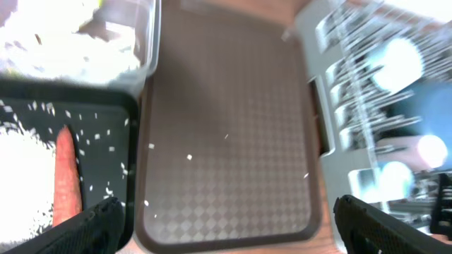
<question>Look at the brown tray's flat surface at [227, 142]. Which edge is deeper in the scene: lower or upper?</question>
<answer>The upper edge.</answer>
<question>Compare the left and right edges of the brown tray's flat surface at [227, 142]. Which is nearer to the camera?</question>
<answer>The left edge.</answer>
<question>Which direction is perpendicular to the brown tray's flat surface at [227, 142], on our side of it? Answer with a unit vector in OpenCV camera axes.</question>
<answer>[0.38, -0.26, -0.89]</answer>
